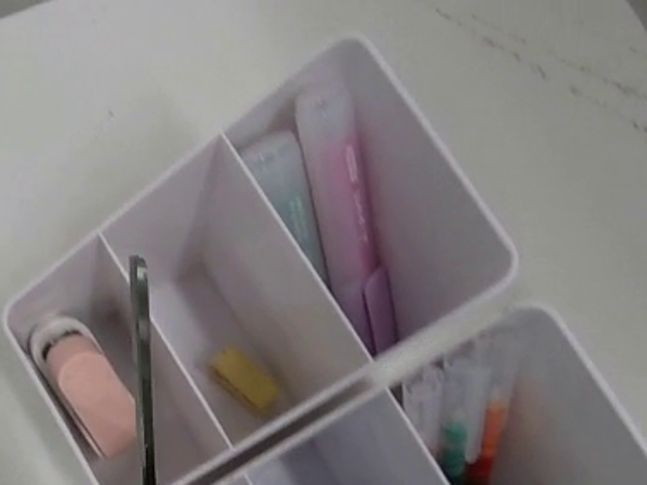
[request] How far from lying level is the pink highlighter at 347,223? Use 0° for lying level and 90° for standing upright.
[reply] 43 degrees
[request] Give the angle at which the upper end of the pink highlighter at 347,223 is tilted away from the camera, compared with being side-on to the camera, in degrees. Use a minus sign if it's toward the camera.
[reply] -27
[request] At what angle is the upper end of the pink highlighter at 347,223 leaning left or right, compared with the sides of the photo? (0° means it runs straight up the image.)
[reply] Left by 13 degrees
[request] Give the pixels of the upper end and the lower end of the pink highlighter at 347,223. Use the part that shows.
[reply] 314,85 and 377,352
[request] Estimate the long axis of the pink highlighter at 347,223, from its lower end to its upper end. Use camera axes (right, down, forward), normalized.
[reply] x=-0.25, y=-0.86, z=-0.45
